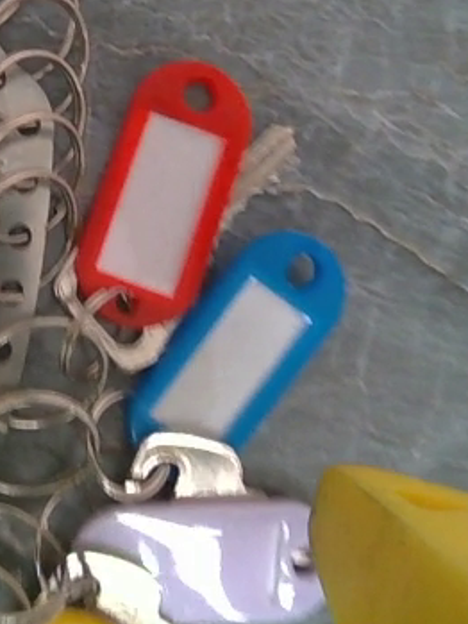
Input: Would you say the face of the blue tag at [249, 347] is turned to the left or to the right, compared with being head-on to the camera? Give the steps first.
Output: Normal (right, down, forward): x=0.28, y=0.26, z=-0.92
Result: Right
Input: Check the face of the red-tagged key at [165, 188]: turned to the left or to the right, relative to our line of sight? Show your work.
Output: Normal (right, down, forward): x=0.35, y=-0.02, z=-0.94
Result: Right
